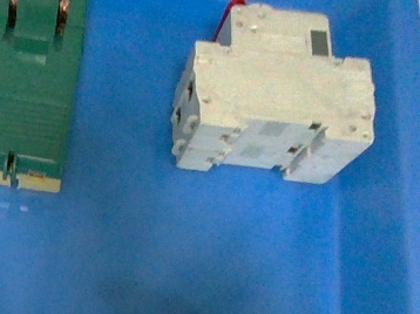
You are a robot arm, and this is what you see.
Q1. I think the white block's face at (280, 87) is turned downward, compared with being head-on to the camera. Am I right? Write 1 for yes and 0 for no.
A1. 0

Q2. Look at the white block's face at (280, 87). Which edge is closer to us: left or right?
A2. left

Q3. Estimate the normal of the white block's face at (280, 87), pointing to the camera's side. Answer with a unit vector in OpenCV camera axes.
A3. x=0.32, y=-0.52, z=-0.79

